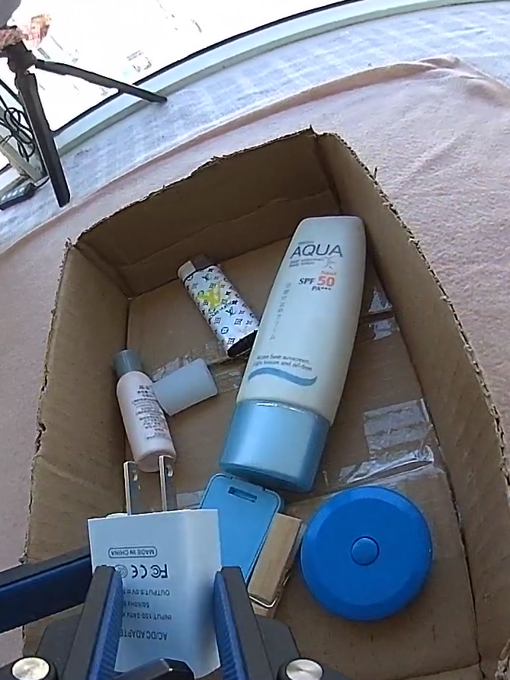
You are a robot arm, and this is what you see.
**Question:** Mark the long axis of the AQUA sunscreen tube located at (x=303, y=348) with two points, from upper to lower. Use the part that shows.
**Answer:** (x=337, y=210) and (x=262, y=486)

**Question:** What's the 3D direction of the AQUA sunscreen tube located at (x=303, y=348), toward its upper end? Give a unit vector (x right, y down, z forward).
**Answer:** [0.28, -0.85, 0.44]

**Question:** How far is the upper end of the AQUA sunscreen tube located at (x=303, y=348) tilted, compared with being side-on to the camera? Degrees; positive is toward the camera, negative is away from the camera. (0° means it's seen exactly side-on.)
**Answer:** -30

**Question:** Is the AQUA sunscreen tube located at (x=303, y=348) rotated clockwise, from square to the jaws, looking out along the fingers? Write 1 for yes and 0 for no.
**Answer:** 1

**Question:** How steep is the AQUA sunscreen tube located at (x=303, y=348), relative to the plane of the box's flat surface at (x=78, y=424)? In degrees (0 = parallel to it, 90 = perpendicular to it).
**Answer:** 26 degrees.

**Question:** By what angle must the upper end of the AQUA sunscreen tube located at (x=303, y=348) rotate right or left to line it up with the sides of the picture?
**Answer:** Turn it 15 degrees left.

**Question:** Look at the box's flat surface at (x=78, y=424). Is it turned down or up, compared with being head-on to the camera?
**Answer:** Up.

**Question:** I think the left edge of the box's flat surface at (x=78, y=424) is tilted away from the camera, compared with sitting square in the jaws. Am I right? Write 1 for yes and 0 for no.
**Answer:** 0

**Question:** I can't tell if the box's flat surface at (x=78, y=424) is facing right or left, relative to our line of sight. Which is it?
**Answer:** Right.

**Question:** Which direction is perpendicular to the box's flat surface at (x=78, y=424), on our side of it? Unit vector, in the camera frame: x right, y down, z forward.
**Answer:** [0.89, -0.36, -0.27]

